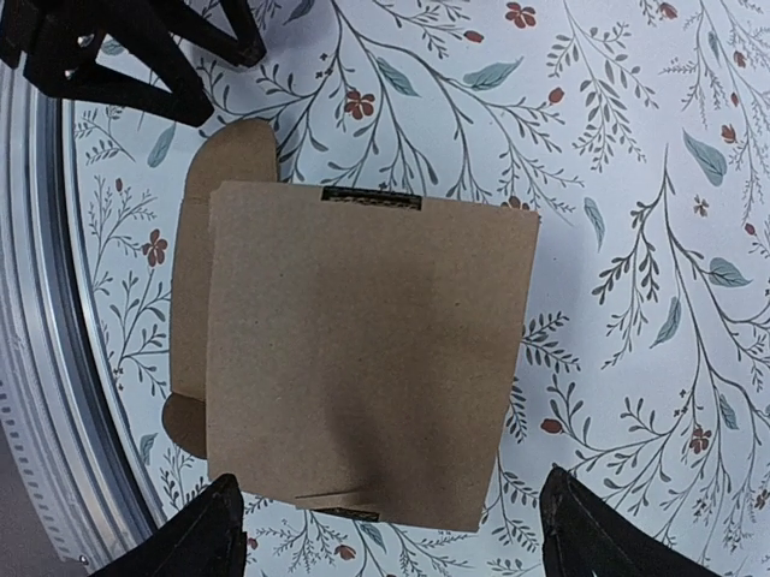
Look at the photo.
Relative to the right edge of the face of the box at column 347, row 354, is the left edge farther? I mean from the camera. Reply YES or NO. YES
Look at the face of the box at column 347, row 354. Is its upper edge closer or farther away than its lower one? Closer.
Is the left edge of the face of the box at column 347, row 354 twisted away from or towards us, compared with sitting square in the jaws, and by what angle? 4° away from us.
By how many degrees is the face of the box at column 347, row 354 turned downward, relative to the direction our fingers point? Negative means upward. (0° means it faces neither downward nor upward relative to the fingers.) -21
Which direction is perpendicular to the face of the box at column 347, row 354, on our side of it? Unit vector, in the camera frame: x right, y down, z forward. x=-0.09, y=0.07, z=-0.99
